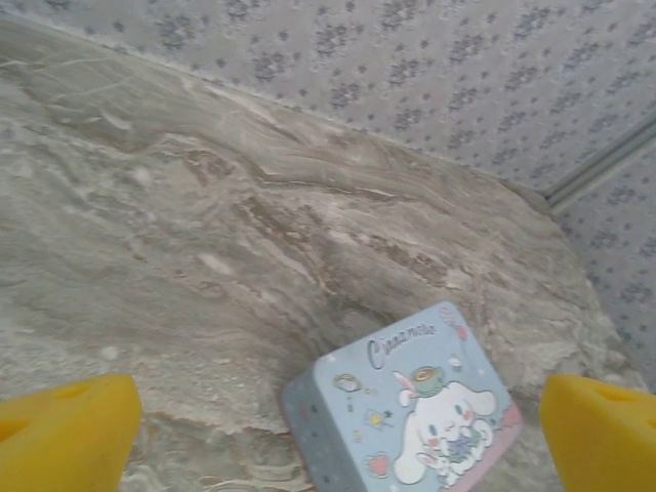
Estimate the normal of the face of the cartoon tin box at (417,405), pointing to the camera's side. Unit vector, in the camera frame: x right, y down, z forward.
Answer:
x=0.47, y=-0.51, z=-0.72
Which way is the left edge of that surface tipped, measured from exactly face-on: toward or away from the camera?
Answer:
Toward
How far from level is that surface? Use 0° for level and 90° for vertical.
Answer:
1 deg
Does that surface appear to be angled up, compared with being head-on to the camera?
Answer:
Yes
